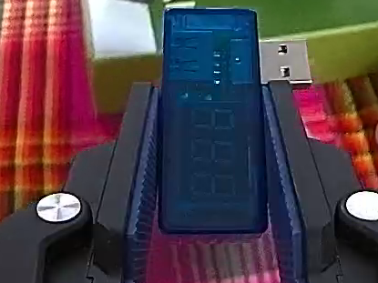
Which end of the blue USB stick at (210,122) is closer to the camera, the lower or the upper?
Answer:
Lower.
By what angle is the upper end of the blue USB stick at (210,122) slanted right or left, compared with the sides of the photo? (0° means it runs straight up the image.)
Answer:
1° left.
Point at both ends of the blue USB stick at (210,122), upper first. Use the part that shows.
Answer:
(209,8) and (212,236)
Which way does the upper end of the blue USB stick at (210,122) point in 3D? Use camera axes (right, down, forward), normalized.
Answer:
x=0.00, y=-0.96, z=0.29
